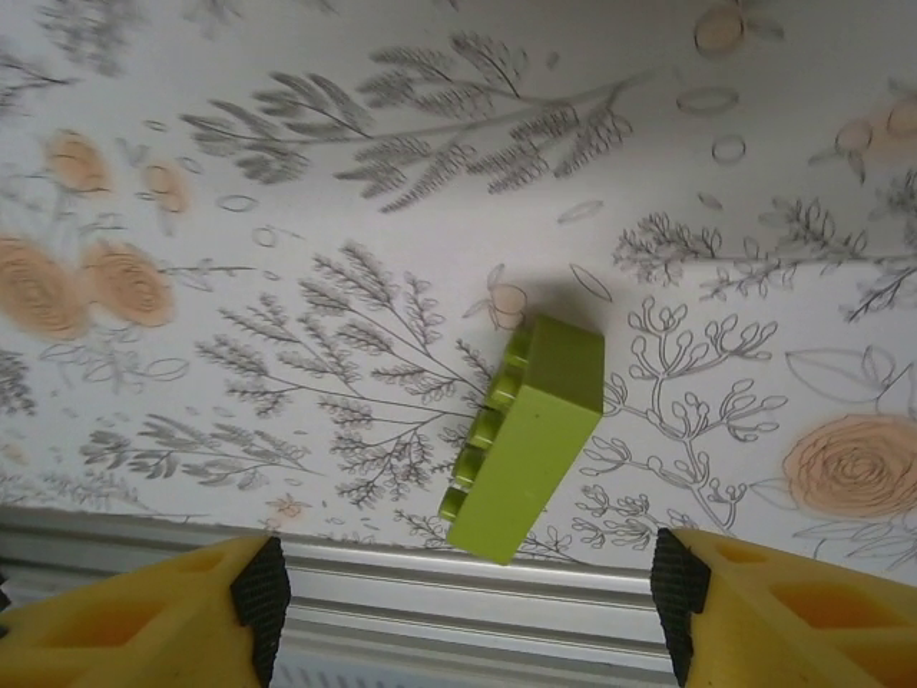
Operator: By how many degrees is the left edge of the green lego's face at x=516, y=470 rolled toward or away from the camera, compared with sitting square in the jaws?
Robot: Away by 13 deg.
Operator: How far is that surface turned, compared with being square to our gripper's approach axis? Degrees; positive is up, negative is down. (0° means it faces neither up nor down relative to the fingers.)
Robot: -8
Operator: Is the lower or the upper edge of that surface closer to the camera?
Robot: Upper.
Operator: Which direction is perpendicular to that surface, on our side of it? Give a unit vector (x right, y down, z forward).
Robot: x=-0.23, y=0.53, z=-0.82
